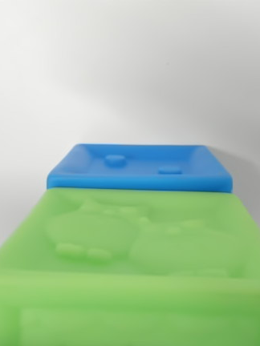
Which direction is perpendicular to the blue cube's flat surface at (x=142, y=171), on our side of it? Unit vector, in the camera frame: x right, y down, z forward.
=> x=-0.01, y=-0.97, z=-0.23
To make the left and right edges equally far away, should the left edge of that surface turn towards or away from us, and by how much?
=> 0°
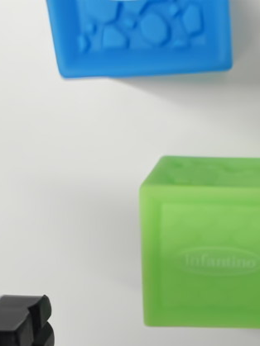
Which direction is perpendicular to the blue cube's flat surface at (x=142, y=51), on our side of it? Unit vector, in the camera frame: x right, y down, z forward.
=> x=-0.22, y=0.22, z=-0.95
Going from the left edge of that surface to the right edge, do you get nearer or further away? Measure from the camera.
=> Nearer
